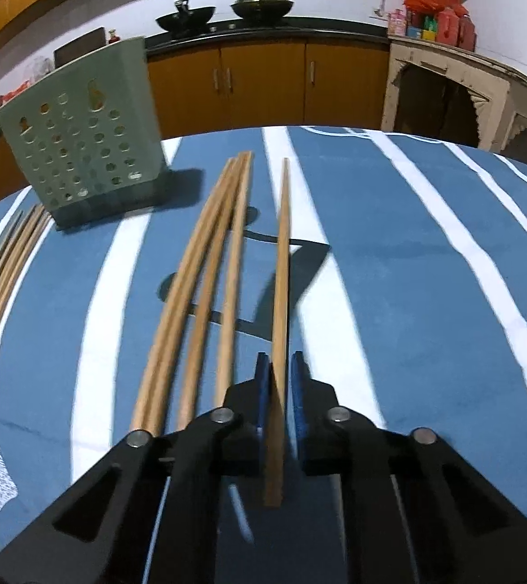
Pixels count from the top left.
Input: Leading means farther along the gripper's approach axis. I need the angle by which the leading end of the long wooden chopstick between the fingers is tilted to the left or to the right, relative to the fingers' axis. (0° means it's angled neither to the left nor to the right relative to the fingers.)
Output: 2° right.
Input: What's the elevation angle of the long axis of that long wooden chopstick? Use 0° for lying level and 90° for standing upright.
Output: 3°.
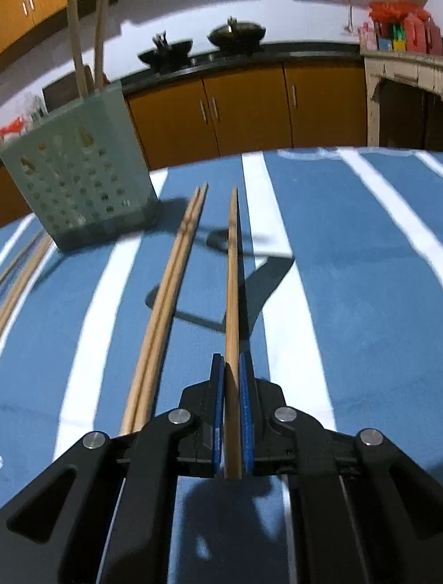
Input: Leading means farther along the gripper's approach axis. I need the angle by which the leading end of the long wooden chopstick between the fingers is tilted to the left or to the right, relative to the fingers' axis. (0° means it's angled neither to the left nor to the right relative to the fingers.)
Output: 0°.
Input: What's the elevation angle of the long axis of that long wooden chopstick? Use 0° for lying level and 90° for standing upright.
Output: 5°.
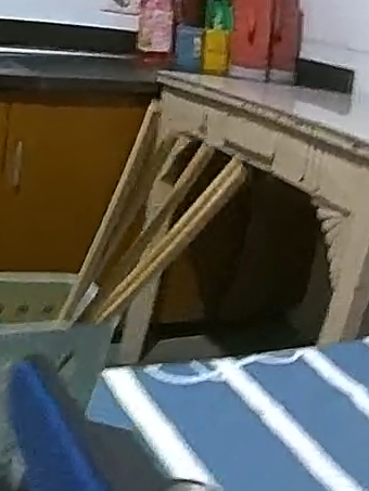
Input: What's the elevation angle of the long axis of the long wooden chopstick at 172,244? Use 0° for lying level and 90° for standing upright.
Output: 58°.
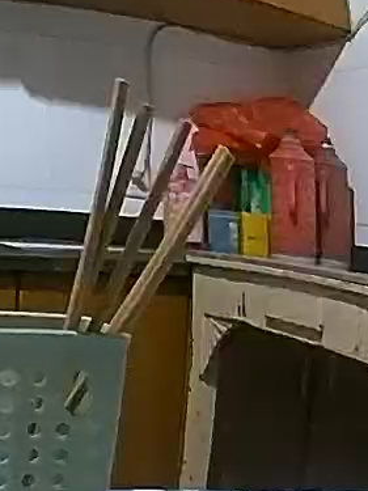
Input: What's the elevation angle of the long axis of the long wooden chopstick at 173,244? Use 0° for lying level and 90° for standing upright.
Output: 60°.
